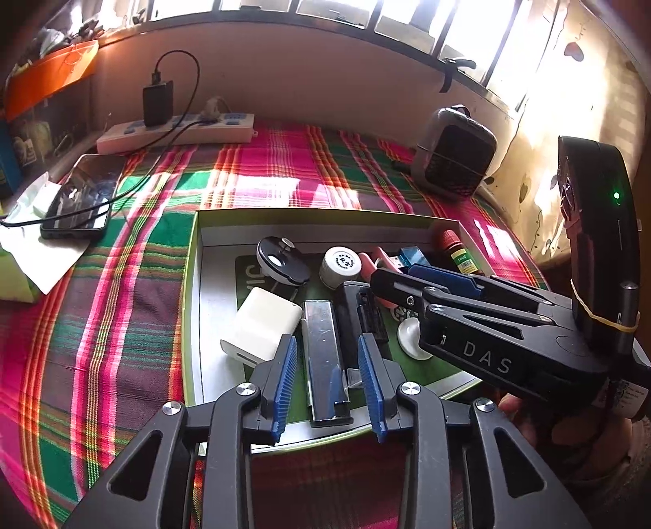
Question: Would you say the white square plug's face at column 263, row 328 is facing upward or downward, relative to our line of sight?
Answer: up

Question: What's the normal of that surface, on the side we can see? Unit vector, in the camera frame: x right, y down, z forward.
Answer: x=0.25, y=-0.67, z=-0.70

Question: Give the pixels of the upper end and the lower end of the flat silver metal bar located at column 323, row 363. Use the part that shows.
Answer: column 315, row 299 and column 332, row 426

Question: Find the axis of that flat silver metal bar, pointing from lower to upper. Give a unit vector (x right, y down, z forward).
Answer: x=-0.13, y=-0.76, z=0.63

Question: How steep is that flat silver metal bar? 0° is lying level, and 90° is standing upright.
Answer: 0°

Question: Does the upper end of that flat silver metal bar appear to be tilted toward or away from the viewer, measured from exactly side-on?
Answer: away

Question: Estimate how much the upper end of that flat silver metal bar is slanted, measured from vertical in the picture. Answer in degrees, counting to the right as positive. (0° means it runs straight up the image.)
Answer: -8

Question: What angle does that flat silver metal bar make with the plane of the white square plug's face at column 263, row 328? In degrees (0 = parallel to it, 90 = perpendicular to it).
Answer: 2°

